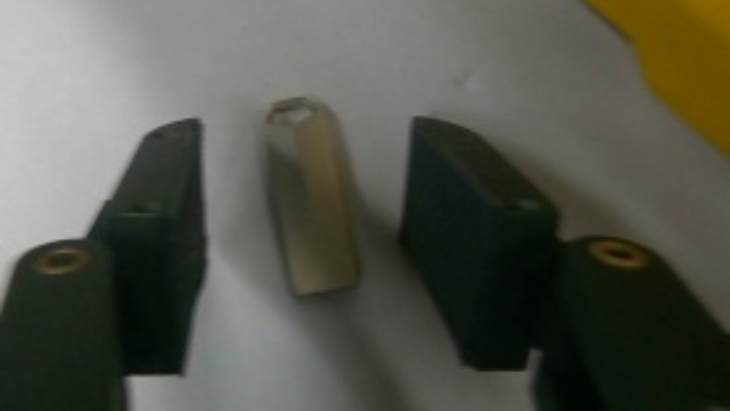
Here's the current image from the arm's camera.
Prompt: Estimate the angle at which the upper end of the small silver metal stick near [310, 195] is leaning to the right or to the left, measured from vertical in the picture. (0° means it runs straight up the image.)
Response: 11 degrees left.

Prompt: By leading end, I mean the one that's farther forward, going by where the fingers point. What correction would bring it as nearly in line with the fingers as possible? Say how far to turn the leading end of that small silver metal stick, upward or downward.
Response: Turn it 53 degrees down.

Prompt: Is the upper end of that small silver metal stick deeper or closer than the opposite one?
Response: Deeper.

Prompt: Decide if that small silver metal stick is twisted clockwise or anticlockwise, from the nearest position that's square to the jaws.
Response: Anticlockwise.

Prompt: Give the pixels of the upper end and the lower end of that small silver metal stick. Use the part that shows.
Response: [291, 99] and [328, 291]

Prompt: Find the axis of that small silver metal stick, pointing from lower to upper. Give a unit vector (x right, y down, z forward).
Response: [-0.20, -0.95, 0.24]

